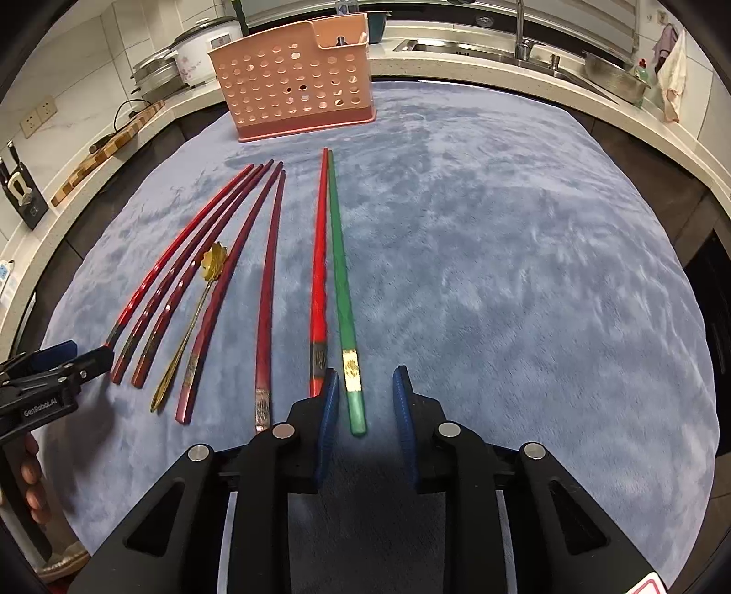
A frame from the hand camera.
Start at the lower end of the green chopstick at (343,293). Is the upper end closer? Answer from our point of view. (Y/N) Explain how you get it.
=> Ends: upper (329,150); lower (360,436)
Axis, lower to upper (right, down, forward): [-0.13, -0.82, 0.56]
Result: N
